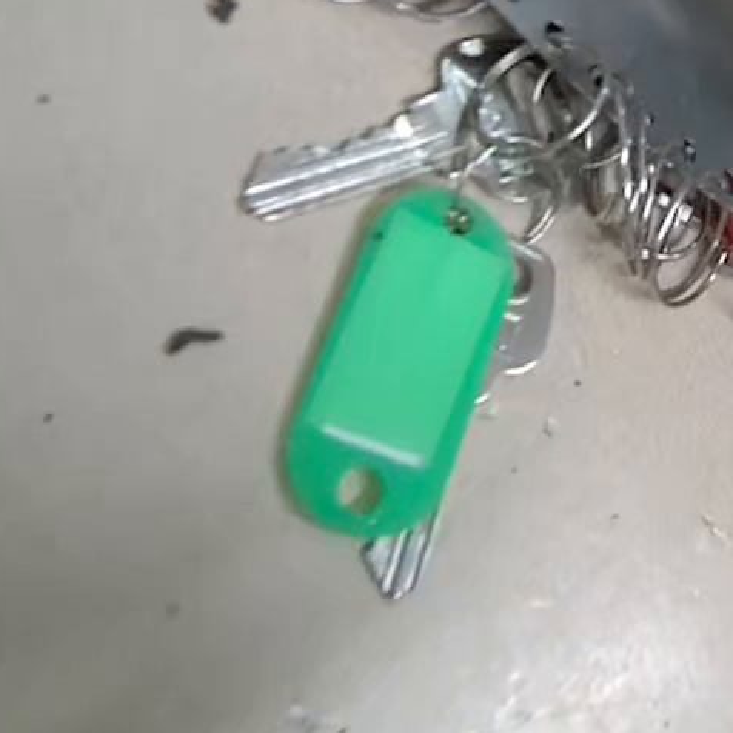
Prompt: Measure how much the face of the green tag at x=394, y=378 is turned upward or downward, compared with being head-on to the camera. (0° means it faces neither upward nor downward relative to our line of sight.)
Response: 6° up

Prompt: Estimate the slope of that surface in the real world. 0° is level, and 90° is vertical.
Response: 5°

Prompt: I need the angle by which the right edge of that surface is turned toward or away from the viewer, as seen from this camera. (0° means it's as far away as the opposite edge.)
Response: 16° away

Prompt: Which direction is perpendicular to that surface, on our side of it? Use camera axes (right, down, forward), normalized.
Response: [0.26, -0.12, -0.96]

